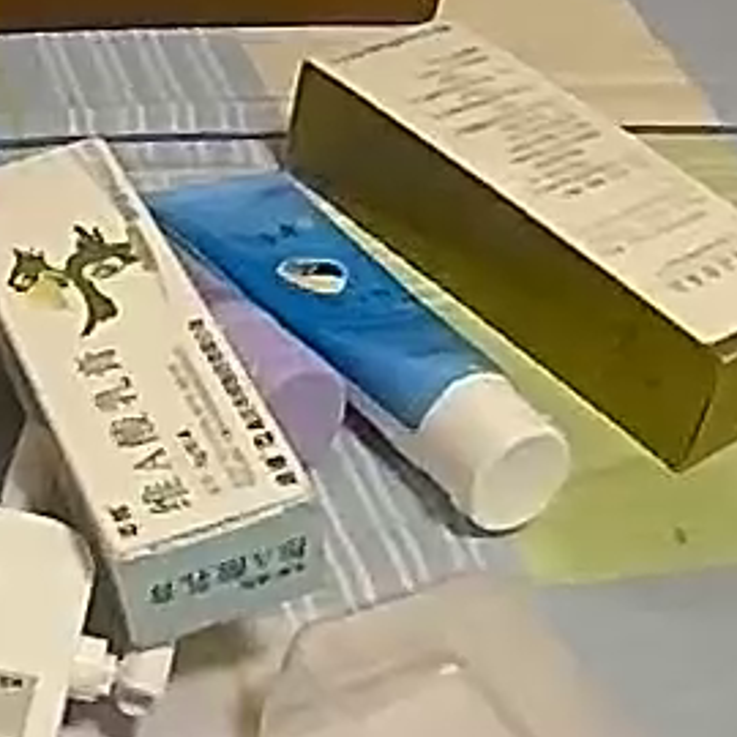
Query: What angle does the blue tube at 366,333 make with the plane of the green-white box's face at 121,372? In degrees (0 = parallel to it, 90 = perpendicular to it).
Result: 7°
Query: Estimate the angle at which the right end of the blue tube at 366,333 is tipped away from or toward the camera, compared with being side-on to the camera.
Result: Toward by 50°
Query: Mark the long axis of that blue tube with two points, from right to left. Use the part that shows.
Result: 541,511 and 186,159
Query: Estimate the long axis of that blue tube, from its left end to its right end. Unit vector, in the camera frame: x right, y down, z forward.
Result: [0.47, 0.48, -0.74]
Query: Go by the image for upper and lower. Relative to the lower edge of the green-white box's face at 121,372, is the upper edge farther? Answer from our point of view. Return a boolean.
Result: True
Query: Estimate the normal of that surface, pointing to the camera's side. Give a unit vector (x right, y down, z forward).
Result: [-0.04, -0.74, -0.67]
